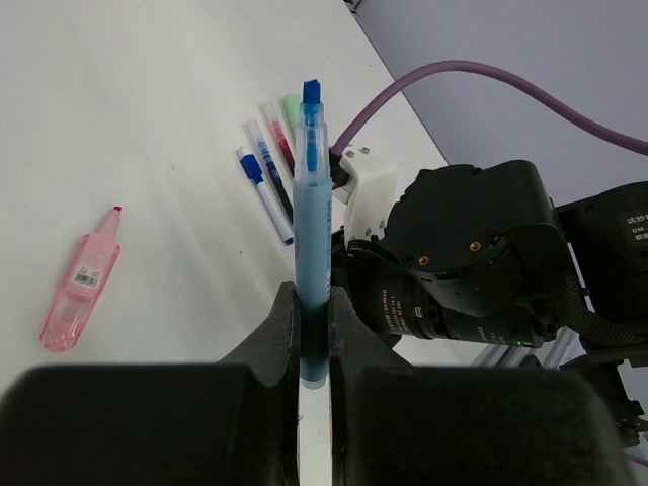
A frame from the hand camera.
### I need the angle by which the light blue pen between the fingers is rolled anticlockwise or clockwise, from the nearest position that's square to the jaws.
1 degree anticlockwise

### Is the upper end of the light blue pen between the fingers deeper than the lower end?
no

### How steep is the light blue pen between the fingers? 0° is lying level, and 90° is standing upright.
44 degrees

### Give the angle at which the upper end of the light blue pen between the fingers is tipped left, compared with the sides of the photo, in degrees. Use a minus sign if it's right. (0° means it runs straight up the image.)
1

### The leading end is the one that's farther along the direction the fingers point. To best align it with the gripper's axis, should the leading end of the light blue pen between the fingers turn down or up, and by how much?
turn it 67 degrees down

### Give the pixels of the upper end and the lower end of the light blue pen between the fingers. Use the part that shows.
(310, 80) and (315, 388)

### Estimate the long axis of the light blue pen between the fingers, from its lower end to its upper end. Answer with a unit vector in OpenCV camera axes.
x=0.00, y=-0.90, z=-0.44

